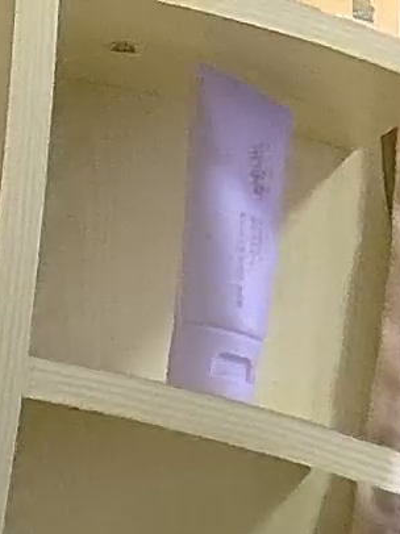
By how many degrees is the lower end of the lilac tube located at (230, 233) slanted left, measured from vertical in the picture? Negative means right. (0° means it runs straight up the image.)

6

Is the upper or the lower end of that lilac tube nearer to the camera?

lower

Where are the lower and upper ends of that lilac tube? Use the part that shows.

(210, 393) and (242, 73)

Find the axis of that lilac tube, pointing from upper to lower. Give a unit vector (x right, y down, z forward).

[-0.17, 0.96, -0.22]

